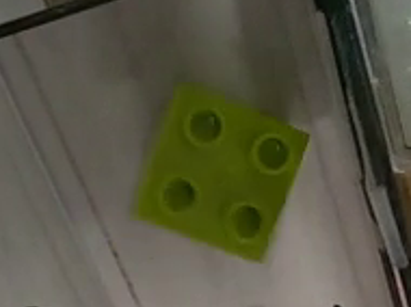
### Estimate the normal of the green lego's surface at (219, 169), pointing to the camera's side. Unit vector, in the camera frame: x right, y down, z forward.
(-0.01, 0.03, -1.00)

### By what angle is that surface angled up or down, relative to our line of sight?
Down by 3°.

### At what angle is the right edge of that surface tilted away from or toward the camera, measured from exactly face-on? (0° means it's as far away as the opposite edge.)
0°.

